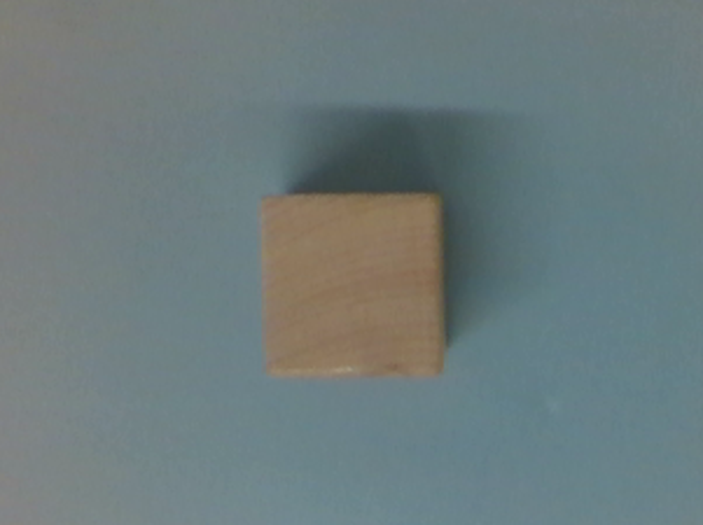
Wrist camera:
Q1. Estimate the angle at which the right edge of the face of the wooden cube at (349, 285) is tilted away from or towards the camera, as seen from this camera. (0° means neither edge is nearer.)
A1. towards by 5°

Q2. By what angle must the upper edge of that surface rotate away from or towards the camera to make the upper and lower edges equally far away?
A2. turn it away from the camera by 4°

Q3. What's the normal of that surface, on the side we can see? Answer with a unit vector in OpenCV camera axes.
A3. x=-0.09, y=0.05, z=-0.99

